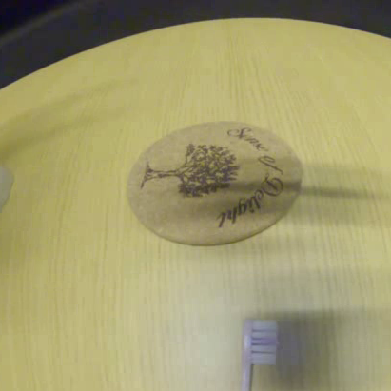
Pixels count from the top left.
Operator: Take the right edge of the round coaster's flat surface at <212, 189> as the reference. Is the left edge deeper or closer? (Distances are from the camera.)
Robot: deeper
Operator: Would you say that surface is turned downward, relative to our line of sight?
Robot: no
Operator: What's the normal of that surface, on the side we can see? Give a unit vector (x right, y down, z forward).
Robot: (-0.18, -0.52, -0.83)
